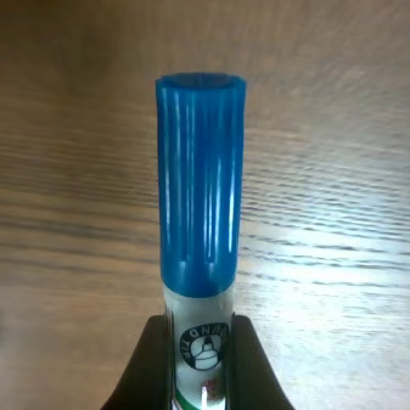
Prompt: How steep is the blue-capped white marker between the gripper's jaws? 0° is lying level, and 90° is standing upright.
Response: 8°

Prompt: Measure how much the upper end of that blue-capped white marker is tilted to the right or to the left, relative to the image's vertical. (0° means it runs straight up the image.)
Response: To the right by 2°

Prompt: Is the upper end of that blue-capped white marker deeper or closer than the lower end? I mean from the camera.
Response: Closer

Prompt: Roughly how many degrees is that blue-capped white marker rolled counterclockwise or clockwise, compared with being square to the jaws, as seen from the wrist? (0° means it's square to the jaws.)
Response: Clockwise by 1°

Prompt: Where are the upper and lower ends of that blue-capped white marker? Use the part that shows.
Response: (203, 73) and (194, 409)

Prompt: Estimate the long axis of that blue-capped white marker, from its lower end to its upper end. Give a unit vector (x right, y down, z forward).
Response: x=0.03, y=-0.93, z=-0.37

